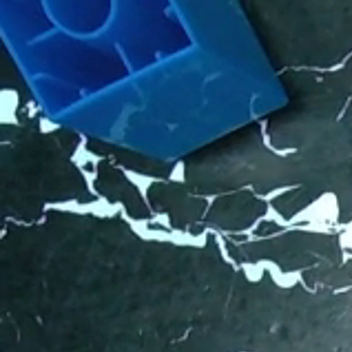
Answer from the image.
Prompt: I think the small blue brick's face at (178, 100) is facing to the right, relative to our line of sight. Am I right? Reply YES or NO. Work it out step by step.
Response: Normal (right, down, forward): (0.39, 0.86, -0.32)
Result: YES

